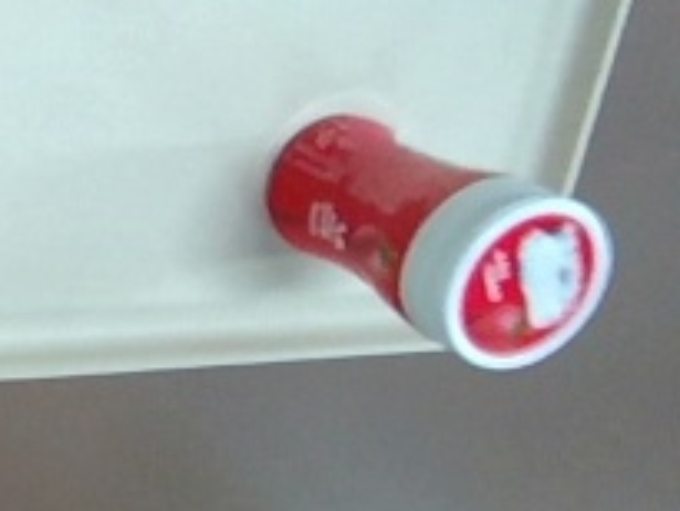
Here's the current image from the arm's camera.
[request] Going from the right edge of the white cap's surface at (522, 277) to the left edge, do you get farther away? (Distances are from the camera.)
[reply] no
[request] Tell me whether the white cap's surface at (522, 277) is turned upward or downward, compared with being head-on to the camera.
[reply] down
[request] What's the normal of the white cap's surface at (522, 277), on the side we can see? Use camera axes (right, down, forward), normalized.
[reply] (0.56, 0.39, -0.74)
